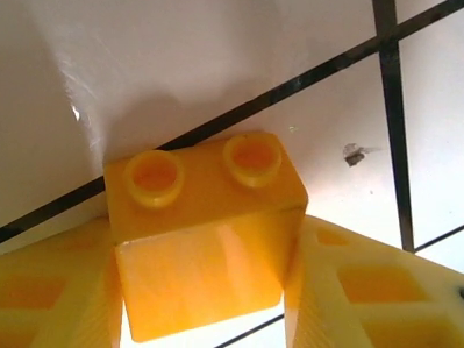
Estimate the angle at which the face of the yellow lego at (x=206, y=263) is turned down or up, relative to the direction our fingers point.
8° down
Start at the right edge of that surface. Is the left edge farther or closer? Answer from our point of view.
Closer
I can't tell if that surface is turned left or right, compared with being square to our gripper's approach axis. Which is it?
Right
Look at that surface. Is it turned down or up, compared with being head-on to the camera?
Down
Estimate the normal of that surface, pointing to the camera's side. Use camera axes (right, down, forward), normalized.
(0.28, 0.71, -0.65)
